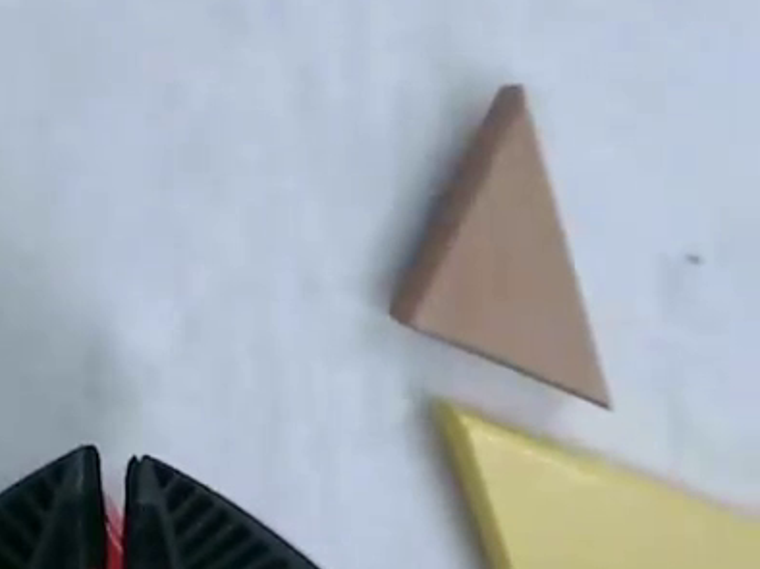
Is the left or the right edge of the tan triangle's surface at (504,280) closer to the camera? Left.
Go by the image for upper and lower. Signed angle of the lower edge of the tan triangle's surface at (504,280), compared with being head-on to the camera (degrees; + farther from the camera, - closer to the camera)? 8
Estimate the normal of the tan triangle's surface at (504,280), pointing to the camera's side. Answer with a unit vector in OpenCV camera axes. [0.23, 0.13, -0.96]
